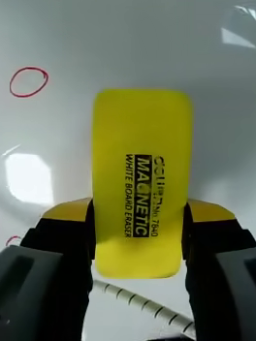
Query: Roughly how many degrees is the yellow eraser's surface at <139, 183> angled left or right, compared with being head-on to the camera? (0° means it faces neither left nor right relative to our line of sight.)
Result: 3 degrees right.
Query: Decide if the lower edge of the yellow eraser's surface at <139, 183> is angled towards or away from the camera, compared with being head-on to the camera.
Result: Away.
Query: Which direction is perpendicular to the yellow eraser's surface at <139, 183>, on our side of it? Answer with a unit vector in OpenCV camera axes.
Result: (0.00, 0.12, -0.99)
